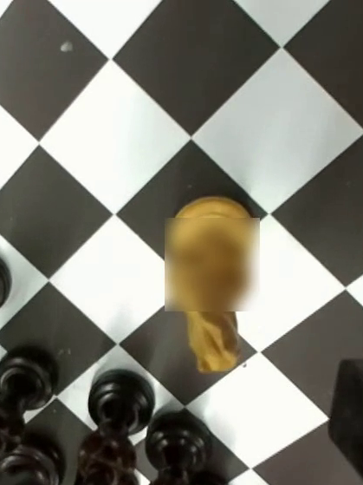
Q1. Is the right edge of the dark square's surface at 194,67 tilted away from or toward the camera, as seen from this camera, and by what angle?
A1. 4 degrees toward the camera

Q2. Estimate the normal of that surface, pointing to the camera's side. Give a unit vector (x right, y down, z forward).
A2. x=-0.09, y=0.29, z=-0.95

